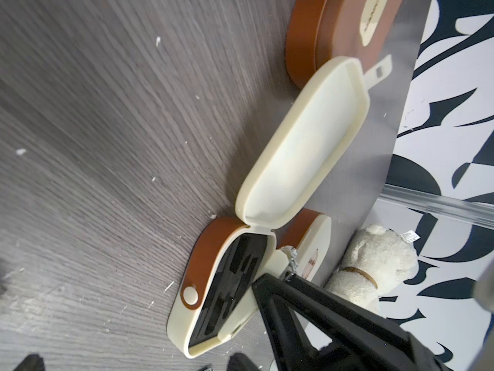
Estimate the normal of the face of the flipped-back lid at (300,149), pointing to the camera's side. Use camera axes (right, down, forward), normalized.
[0.76, 0.50, -0.42]
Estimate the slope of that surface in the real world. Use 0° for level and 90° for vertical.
14 deg
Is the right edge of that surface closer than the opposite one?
no
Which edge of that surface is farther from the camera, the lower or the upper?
the lower edge
